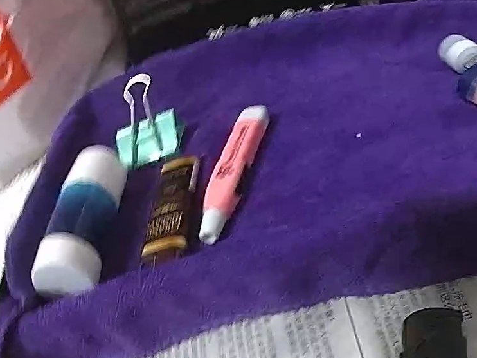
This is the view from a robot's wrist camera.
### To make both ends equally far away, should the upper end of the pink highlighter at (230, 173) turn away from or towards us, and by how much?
turn it 43 degrees towards us

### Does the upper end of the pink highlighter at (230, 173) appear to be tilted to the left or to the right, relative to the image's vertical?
right

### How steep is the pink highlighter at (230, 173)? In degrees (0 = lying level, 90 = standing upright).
3 degrees

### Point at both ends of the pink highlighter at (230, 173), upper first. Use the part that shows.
(261, 104) and (203, 243)

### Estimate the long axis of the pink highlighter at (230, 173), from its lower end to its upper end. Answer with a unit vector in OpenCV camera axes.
[0.26, -0.71, 0.66]

